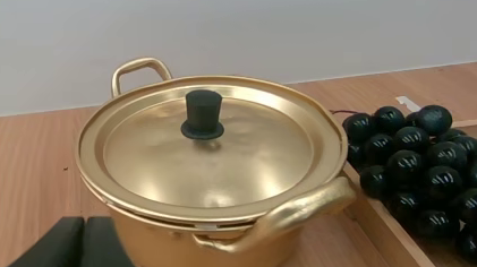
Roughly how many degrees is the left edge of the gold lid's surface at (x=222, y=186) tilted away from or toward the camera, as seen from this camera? 0 degrees
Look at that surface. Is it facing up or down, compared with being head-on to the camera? up
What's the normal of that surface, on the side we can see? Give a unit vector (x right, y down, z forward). (0.01, -0.85, -0.53)
